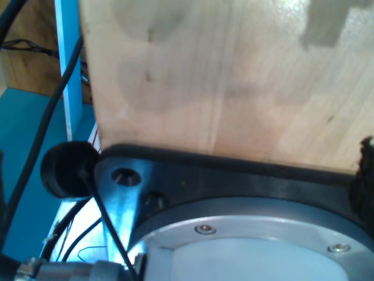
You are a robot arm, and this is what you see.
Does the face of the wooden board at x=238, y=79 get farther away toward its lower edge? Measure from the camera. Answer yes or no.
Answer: Yes.
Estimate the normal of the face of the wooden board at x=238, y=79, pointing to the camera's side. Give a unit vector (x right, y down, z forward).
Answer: x=-0.09, y=0.72, z=-0.68
